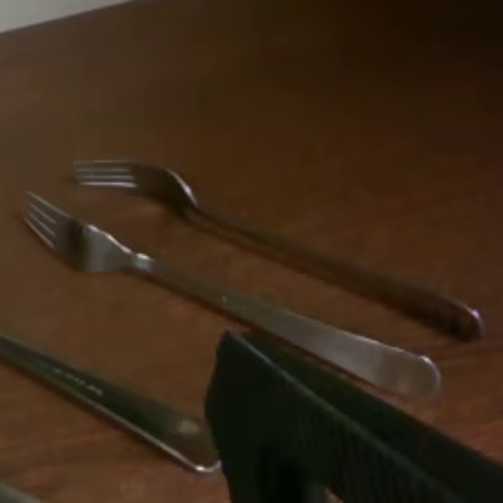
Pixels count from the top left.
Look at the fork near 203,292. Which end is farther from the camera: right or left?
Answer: left
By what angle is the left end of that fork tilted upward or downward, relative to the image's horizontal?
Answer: 22° up
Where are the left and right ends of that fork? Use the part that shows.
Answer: 20,218 and 440,387
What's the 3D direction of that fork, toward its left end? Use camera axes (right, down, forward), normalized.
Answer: [-0.91, -0.31, 0.27]
